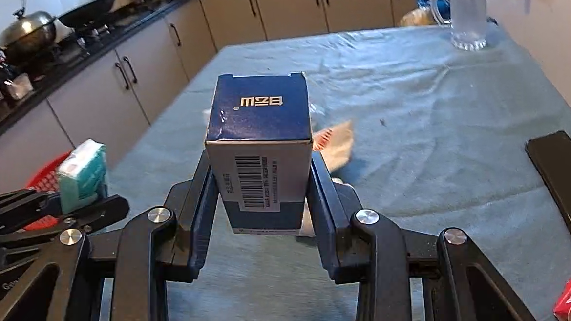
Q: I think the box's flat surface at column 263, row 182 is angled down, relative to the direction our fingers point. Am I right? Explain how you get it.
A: Normal (right, down, forward): (0.04, 0.79, -0.61)
Fingers: (-0.08, -0.50, 0.86)
Result: Yes.
